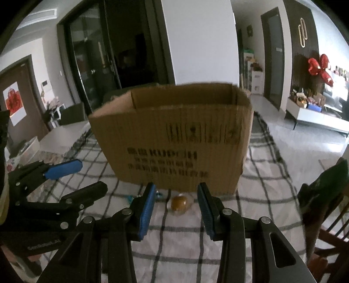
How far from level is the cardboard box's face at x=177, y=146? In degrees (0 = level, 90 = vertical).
88 degrees
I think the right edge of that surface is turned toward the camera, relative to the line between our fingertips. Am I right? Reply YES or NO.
YES
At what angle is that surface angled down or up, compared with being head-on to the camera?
down by 39 degrees
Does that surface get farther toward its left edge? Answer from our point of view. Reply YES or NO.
YES
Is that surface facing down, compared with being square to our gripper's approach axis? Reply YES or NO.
YES
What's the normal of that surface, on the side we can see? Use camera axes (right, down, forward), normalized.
(-0.27, 0.58, -0.77)
